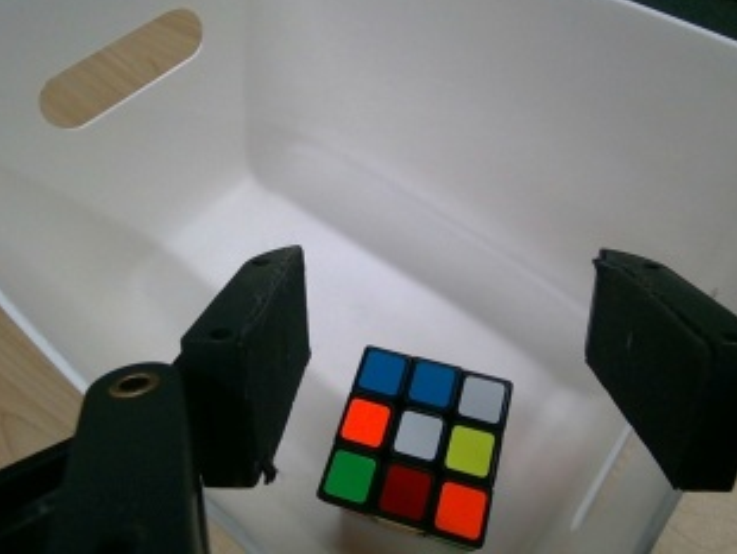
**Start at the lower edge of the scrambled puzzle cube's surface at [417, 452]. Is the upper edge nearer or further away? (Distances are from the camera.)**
further away

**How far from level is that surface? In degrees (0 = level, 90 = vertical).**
1°

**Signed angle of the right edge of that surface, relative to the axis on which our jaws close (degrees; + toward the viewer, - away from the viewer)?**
1

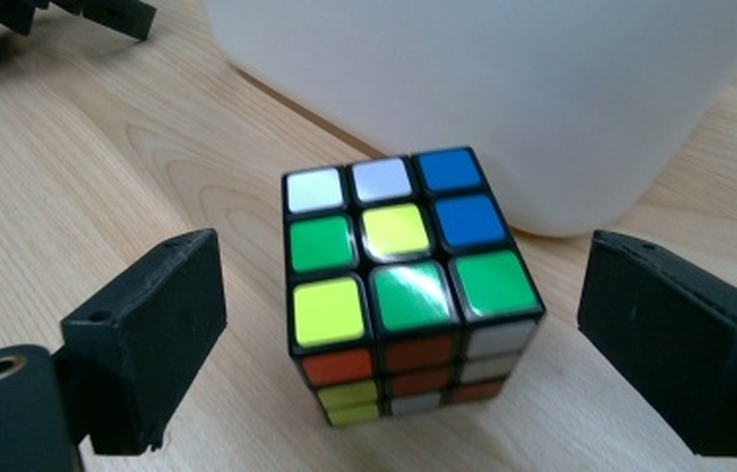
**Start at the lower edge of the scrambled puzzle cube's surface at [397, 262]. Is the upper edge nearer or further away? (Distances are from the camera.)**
further away

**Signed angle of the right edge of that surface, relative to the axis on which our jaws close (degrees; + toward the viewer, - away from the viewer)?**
4

